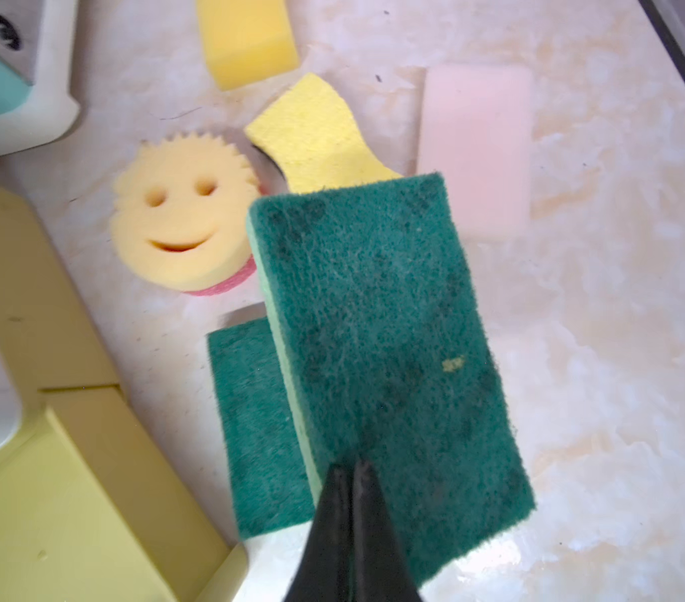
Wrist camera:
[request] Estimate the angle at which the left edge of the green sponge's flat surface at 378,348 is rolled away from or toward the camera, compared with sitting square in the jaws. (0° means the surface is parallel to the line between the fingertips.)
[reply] 21° toward the camera
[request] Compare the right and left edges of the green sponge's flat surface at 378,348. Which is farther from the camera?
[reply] the right edge
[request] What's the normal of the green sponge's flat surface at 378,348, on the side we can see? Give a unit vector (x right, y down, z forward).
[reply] (0.34, -0.20, -0.92)
